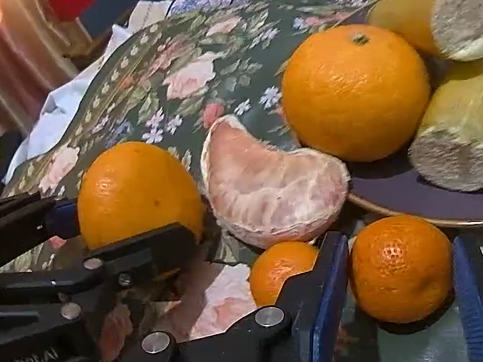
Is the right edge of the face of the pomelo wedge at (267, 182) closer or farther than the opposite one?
Closer
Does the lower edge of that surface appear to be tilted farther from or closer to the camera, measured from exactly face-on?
Closer
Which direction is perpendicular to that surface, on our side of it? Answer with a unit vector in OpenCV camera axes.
x=-0.51, y=-0.58, z=-0.64
